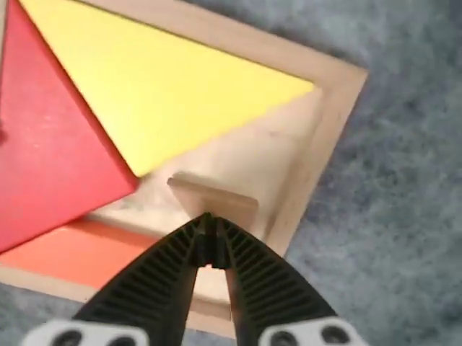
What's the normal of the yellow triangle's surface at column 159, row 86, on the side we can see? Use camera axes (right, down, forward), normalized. [-0.01, 0.34, -0.94]
